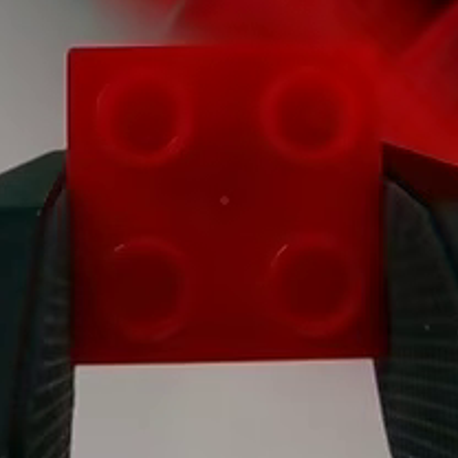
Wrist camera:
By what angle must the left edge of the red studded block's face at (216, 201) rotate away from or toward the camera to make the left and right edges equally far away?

turn it away from the camera by 3 deg

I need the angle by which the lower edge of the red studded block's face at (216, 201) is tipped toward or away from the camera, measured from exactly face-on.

0 deg

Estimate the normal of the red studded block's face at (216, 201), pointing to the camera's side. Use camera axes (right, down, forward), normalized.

[0.06, 0.03, -1.00]

